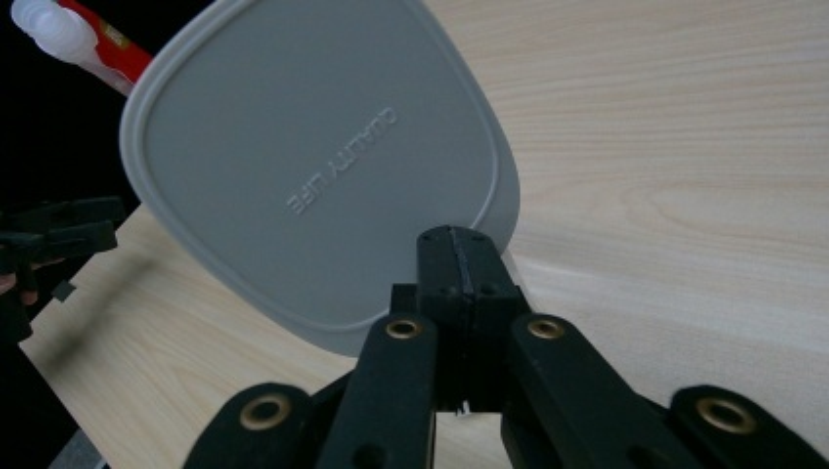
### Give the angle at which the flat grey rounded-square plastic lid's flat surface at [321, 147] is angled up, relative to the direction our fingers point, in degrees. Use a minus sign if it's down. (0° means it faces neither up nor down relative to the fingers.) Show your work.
Normal (right, down, forward): [0.28, 0.34, -0.90]
Fingers: [-0.01, -0.31, 0.95]
Result: -2

